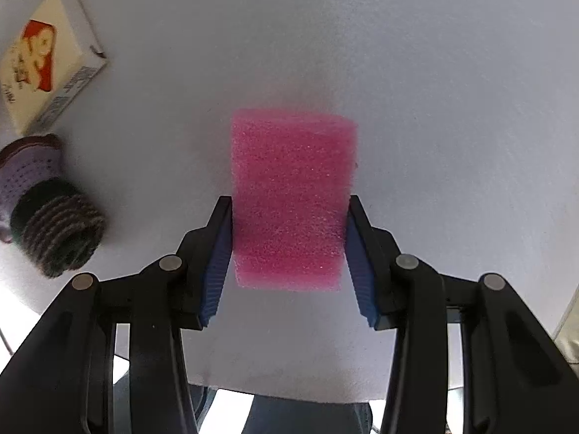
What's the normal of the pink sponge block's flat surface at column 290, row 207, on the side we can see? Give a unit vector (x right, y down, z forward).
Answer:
x=-0.01, y=0.40, z=-0.92
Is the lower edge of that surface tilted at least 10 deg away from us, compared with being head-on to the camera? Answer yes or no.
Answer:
yes
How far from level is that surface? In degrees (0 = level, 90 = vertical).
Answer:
2 deg
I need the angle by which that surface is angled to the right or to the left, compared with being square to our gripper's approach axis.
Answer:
left by 1 deg
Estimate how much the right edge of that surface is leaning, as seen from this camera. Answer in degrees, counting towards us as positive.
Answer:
1
